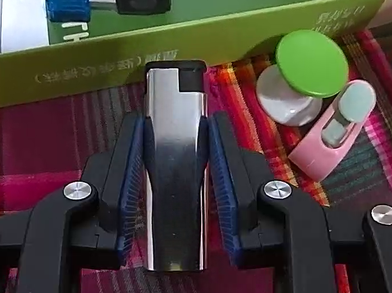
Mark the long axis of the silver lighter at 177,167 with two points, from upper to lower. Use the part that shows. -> 176,61 and 179,271
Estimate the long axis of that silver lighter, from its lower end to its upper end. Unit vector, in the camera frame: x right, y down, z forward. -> x=-0.03, y=-0.99, z=0.10
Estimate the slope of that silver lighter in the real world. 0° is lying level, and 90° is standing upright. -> 15°.
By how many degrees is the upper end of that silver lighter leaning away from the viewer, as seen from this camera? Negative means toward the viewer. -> 3
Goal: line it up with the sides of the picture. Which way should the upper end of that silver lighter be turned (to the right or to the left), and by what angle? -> Turn it to the right by 1°.
